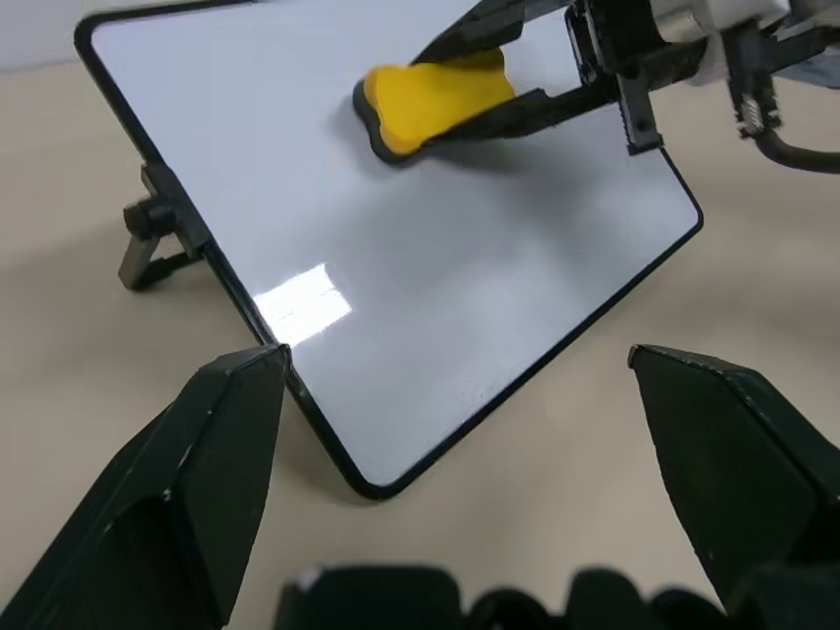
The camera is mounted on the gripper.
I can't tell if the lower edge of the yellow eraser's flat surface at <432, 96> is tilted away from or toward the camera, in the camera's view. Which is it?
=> Toward
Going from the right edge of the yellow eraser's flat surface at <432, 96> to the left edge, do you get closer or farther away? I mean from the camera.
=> Closer
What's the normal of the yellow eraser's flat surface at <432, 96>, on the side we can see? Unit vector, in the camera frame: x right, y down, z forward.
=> [0.37, -0.11, -0.92]
